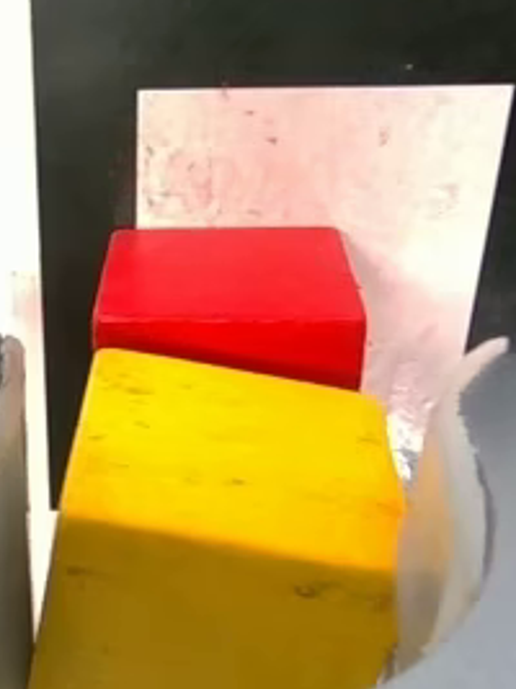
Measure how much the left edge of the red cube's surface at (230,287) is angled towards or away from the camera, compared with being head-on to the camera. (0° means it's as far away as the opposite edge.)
Towards the camera by 3°.
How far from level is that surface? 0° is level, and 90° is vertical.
89°.
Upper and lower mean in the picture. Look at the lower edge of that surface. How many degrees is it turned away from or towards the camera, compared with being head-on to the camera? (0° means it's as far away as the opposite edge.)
Towards the camera by 67°.
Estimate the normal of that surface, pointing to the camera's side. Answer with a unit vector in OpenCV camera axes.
(0.04, -0.90, -0.43)
